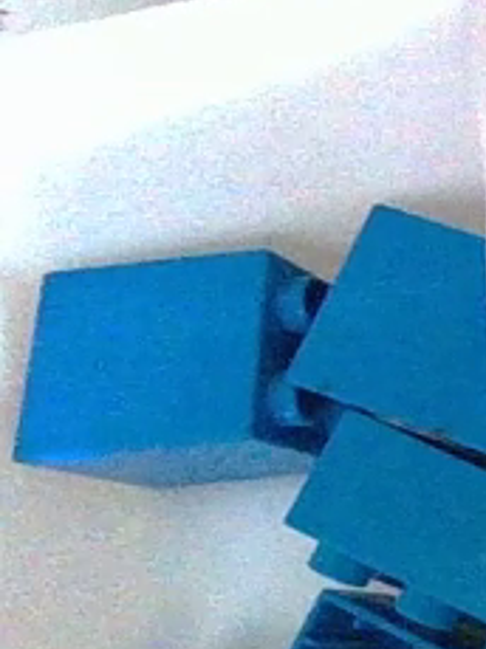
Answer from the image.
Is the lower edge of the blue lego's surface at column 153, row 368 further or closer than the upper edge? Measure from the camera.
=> closer
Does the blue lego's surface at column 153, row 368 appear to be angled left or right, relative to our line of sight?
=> left
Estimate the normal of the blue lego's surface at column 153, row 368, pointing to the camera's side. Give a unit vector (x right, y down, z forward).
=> (-0.55, -0.24, -0.80)
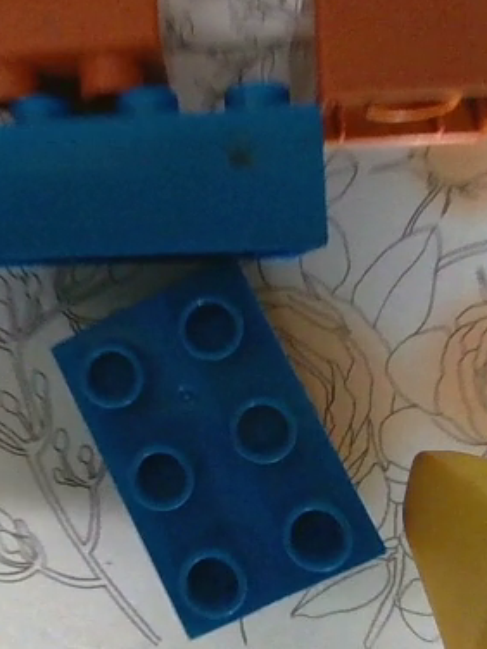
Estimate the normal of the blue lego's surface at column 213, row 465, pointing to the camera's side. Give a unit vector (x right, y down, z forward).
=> (0.02, 0.04, -1.00)
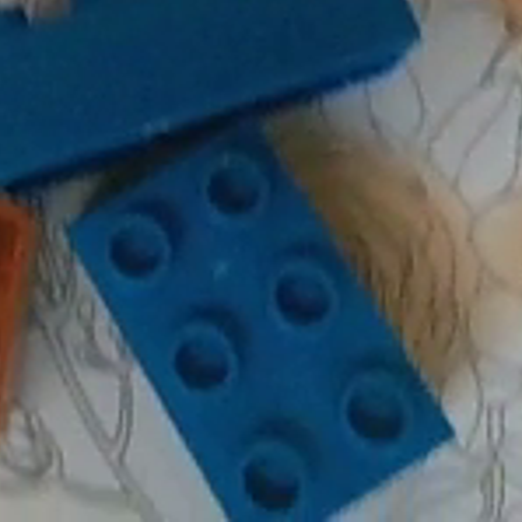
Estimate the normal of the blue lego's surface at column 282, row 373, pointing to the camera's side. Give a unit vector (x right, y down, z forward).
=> (0.02, -0.01, -1.00)
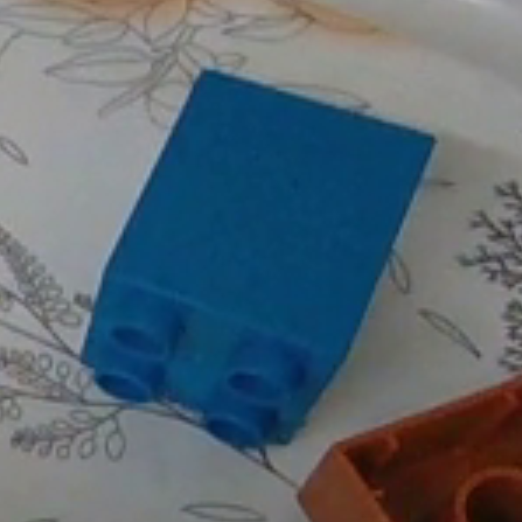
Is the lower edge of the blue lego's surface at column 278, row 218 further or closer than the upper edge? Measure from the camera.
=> closer
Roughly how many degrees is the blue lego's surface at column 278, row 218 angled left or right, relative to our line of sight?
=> right by 13 deg
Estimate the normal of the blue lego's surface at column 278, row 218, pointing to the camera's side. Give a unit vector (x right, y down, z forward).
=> (0.20, -0.48, -0.86)
